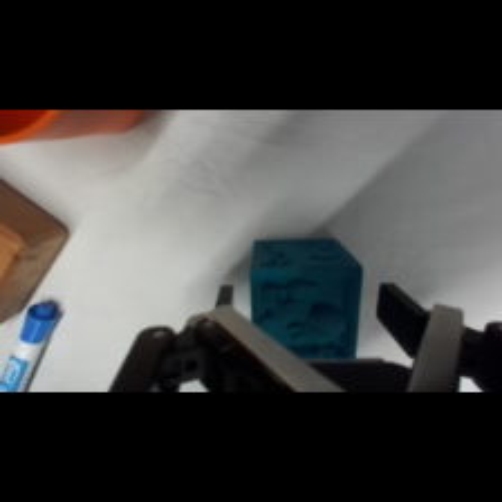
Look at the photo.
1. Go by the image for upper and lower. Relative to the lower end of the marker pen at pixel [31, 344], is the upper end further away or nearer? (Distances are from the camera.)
nearer
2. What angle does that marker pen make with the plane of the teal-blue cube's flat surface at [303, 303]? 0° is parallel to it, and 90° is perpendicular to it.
1°
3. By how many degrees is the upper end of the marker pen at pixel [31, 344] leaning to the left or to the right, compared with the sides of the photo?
right by 25°
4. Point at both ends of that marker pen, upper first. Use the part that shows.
[50, 302] and [9, 391]
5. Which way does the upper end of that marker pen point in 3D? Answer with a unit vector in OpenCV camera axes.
x=0.52, y=-0.83, z=-0.20
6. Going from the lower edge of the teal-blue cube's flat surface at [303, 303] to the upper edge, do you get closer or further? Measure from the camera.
closer
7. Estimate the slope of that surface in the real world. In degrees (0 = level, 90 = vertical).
4°
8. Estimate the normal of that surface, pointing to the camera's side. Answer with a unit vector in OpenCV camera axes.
x=-0.06, y=0.21, z=-0.98
